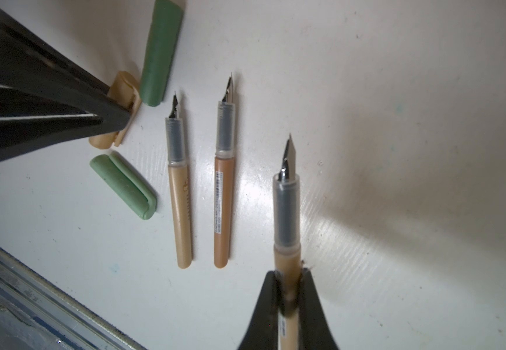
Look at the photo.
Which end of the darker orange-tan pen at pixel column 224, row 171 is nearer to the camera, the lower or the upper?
Upper
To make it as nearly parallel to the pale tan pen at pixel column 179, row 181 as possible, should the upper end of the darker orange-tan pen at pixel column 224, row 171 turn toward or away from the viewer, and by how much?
Turn it 1 degree toward the viewer
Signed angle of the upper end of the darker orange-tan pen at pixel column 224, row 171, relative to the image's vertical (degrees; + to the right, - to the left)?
2
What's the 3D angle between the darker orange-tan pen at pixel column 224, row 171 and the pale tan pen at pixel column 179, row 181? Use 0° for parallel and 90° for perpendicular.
3 degrees
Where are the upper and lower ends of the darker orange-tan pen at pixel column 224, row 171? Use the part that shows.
column 227, row 75 and column 221, row 268
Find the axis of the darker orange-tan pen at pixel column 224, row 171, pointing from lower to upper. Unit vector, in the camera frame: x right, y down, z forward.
(0.06, -0.95, -0.30)
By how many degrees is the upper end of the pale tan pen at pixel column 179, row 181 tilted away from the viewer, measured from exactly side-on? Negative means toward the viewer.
-23
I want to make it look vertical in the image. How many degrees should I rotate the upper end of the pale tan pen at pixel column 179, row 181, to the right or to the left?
Turn it 5 degrees right
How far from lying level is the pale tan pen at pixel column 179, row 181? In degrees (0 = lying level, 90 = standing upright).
1 degree
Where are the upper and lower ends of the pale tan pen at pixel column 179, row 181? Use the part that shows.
column 171, row 95 and column 186, row 268
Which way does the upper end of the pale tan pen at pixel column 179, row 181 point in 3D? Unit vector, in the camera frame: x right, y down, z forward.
(0.02, -0.95, -0.32)
